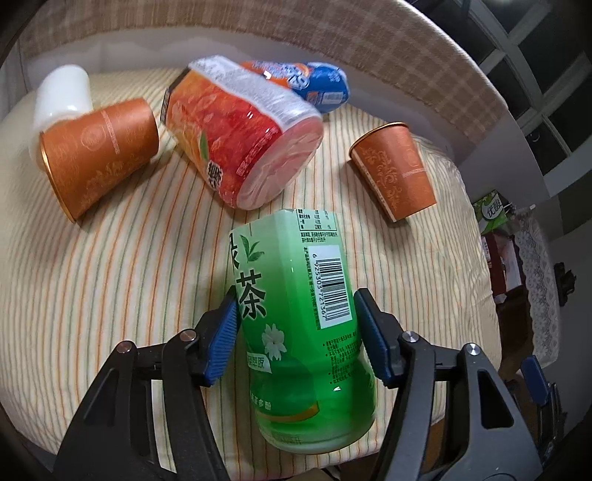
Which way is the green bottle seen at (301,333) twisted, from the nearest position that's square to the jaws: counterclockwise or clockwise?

counterclockwise

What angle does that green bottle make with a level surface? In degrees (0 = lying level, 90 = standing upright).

5 deg

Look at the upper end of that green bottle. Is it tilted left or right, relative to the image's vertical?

left

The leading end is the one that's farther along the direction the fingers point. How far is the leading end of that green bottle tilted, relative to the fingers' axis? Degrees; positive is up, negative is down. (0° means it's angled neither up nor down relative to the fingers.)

59

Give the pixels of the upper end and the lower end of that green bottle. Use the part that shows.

(279,210) and (324,452)

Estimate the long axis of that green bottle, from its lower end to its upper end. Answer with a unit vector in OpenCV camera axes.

x=-0.17, y=-0.96, z=0.24

